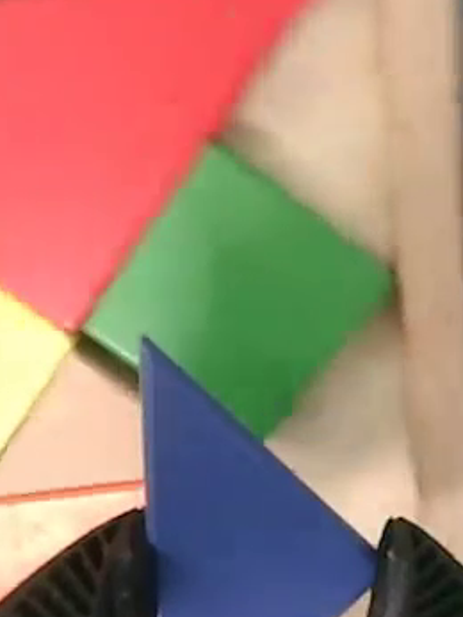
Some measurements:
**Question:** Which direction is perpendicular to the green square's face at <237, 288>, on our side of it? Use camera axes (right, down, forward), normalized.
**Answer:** [-0.07, 0.22, -0.97]

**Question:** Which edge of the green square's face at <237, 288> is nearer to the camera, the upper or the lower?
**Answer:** The upper edge

